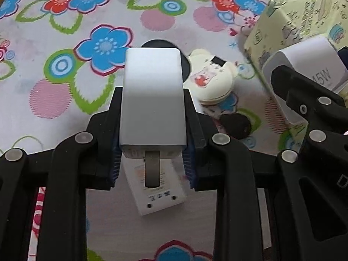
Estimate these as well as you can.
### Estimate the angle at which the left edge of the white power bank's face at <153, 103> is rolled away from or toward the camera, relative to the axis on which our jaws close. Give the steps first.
Normal (right, down, forward): [0.10, -0.30, -0.95]
Line between the fingertips: [0.99, -0.02, 0.12]
Result: 0°.

